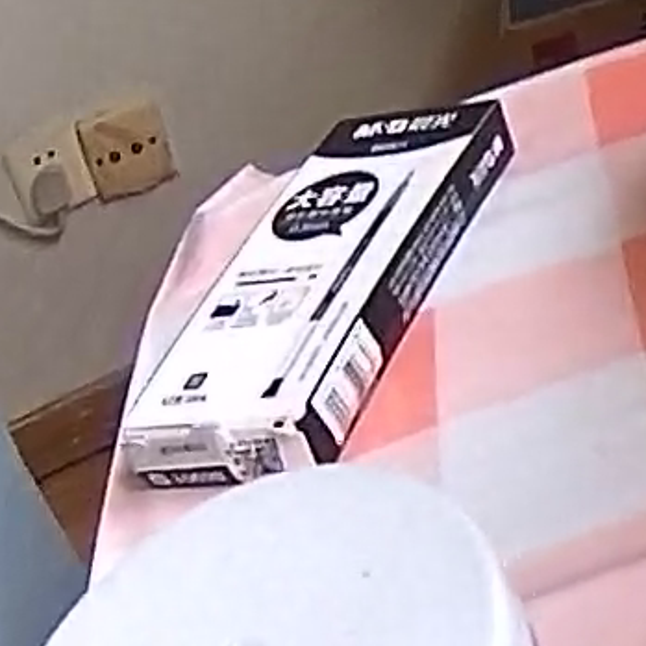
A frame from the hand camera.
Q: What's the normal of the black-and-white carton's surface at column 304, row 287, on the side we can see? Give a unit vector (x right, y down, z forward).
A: [-0.36, -0.78, -0.51]
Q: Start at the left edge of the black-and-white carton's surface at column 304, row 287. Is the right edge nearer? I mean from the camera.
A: yes
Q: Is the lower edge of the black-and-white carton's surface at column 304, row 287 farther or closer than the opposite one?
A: closer
